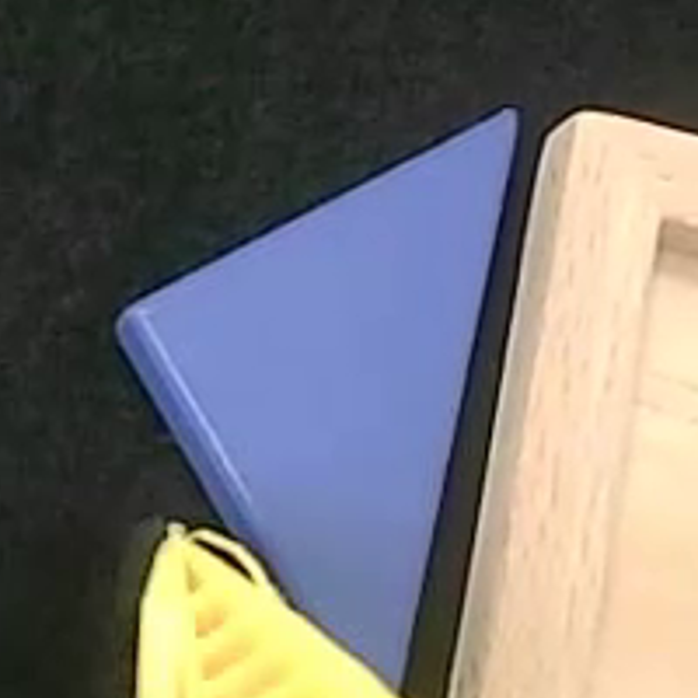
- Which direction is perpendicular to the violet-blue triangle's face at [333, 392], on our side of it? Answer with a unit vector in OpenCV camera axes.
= (0.30, -0.23, -0.93)
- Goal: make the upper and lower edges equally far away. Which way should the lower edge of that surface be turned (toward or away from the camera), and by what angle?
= Turn it 12° away from the camera
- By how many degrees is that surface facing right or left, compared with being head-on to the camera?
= 17° right
